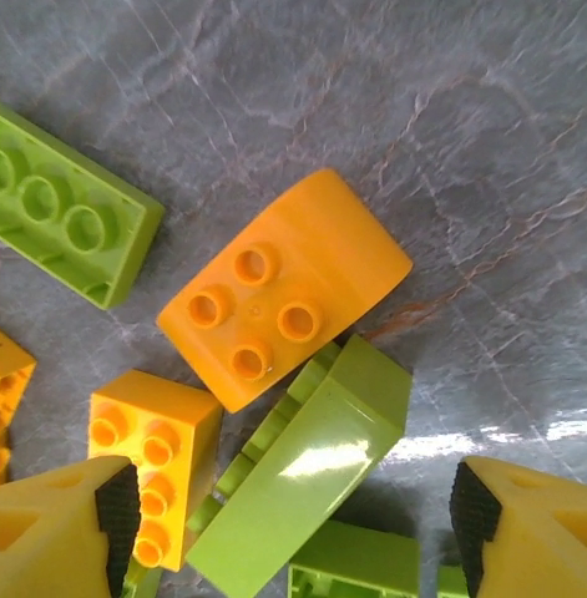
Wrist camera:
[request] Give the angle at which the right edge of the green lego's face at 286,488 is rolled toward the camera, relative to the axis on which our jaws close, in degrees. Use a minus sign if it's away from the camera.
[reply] 18
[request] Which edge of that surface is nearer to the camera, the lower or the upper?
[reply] Upper.
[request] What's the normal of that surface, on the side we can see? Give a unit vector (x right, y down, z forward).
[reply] x=-0.31, y=0.21, z=-0.93
